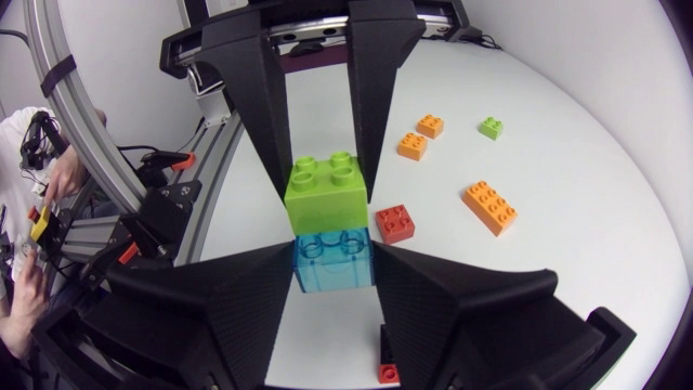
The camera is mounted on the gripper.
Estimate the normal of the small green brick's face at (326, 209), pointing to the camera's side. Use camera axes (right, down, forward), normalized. x=0.06, y=0.49, z=-0.87
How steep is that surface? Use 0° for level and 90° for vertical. 71 deg.
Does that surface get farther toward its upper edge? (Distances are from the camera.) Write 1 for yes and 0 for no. 0
